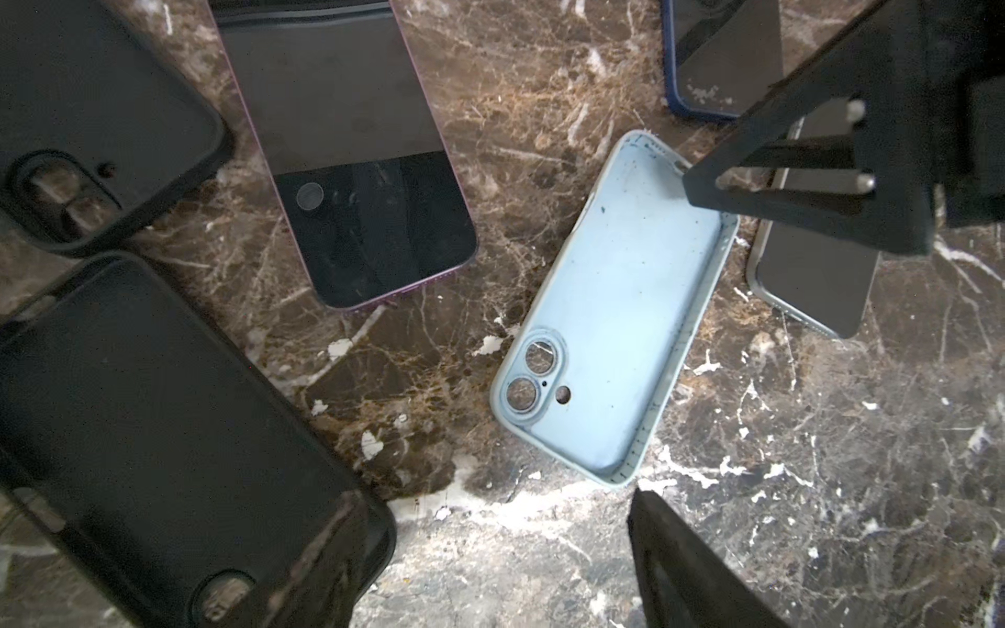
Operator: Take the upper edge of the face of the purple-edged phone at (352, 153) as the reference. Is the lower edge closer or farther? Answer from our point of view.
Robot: closer
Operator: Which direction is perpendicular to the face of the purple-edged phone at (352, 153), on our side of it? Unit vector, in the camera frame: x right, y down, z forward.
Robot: x=0.21, y=-0.09, z=-0.97
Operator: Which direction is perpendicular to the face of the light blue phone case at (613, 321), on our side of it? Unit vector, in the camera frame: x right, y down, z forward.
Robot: x=0.21, y=-0.09, z=-0.97
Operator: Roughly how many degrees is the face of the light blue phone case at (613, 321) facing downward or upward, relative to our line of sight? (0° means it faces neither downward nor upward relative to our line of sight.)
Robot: up by 5°
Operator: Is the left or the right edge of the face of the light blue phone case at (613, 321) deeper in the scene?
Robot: right
